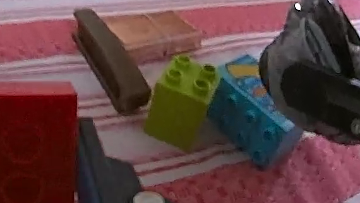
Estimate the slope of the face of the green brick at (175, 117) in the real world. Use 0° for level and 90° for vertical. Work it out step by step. Normal (right, down, forward): x=-0.26, y=0.55, z=-0.79
Up: x=0.23, y=-0.74, z=-0.63
Result: 88 degrees
